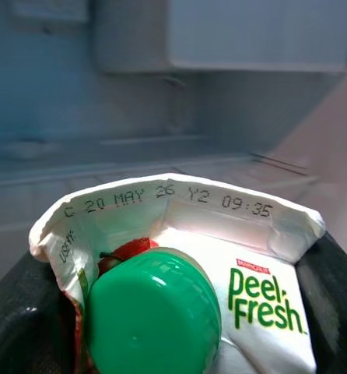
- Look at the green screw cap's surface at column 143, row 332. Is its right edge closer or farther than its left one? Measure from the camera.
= Closer
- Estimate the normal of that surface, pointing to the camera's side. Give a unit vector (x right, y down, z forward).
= x=-0.24, y=-0.01, z=-0.97
